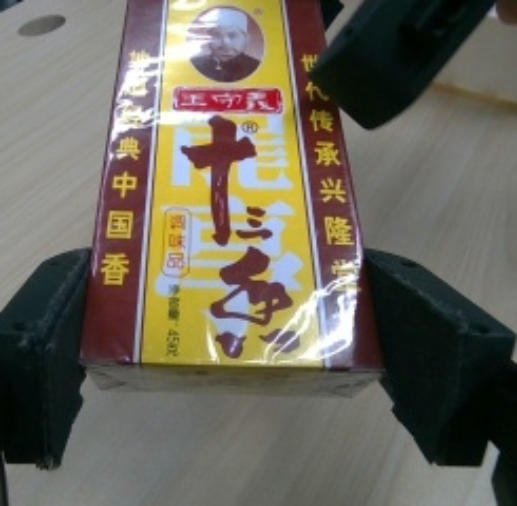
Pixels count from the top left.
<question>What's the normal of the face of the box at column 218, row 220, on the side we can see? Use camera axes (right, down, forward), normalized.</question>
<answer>(0.16, -0.47, -0.87)</answer>
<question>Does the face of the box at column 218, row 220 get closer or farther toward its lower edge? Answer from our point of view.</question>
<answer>Closer.</answer>
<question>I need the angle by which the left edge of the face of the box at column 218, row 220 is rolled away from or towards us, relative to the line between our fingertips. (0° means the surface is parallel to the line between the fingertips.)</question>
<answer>1 degree towards.</answer>
